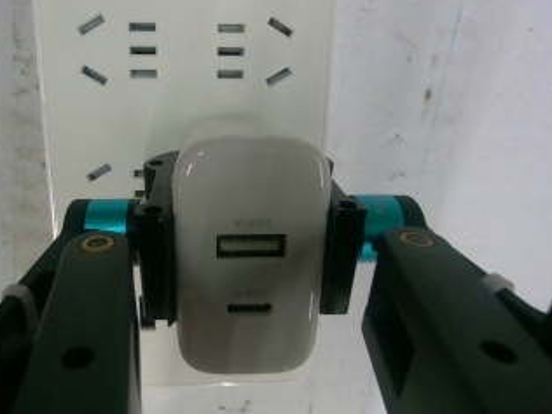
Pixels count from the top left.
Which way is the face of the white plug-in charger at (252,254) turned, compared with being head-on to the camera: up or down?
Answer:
down
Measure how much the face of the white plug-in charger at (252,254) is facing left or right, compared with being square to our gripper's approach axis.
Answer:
0 degrees
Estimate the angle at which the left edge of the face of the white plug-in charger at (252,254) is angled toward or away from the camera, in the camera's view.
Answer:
toward the camera by 8 degrees
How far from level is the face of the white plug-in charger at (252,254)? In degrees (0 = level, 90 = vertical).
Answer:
3 degrees
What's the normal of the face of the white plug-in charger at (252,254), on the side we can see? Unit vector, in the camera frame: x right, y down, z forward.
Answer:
x=0.19, y=0.28, z=-0.94
